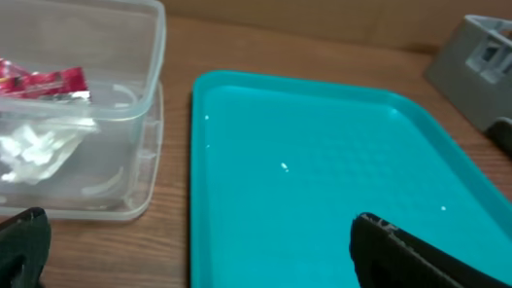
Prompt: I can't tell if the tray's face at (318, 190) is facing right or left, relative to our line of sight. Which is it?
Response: Right.

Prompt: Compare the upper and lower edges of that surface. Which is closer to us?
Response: Lower.

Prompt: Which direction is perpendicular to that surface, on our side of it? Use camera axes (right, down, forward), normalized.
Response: [0.25, -0.72, -0.65]

